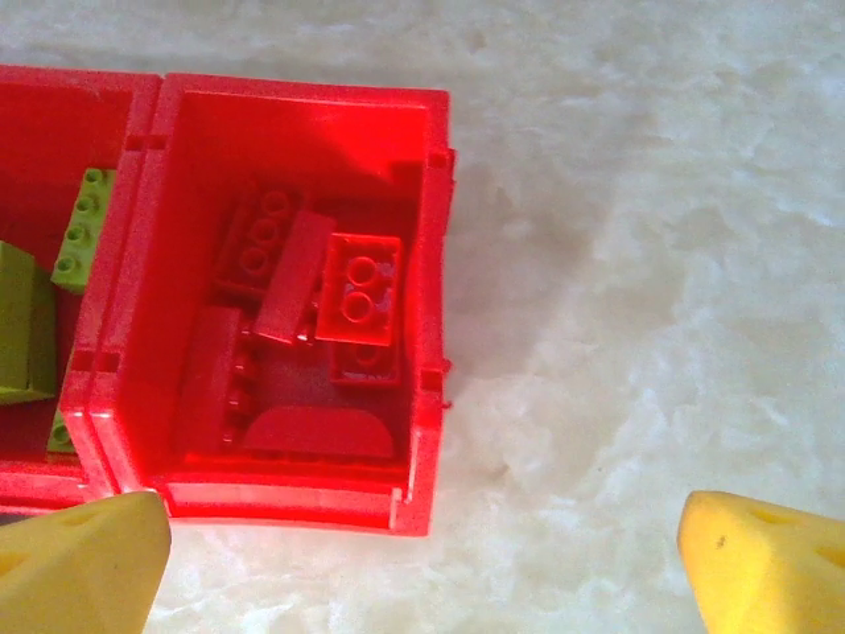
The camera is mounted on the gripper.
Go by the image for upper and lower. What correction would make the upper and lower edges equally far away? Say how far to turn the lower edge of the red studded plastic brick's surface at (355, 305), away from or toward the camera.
Turn it away from the camera by 19 degrees.
